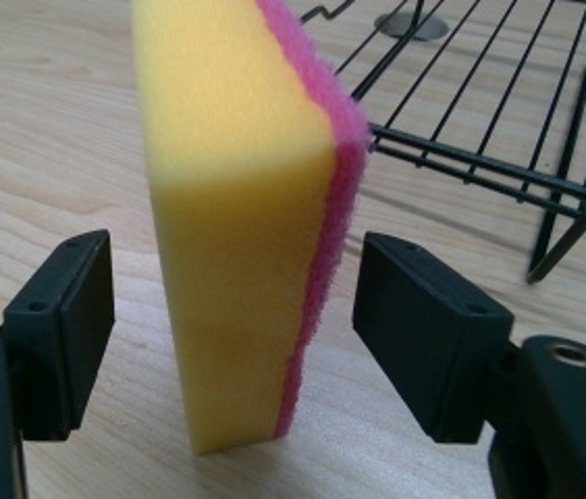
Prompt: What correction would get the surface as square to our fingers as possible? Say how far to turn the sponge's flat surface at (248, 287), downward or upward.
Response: Turn it 30° upward.

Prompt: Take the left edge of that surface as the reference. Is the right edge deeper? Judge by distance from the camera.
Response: Yes.

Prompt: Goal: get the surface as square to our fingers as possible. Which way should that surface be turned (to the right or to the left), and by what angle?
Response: Turn it 6° to the left.

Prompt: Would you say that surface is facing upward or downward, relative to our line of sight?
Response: Downward.

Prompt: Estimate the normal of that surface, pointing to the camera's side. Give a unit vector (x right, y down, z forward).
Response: x=0.22, y=0.74, z=-0.63

